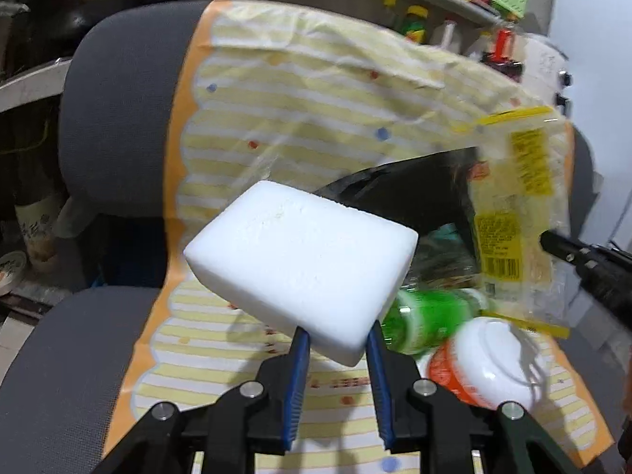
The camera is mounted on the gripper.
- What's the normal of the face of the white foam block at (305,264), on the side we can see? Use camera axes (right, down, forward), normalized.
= [-0.04, -0.67, -0.74]
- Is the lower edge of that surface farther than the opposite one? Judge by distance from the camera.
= no
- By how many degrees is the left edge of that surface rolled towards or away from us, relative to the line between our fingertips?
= 0 degrees
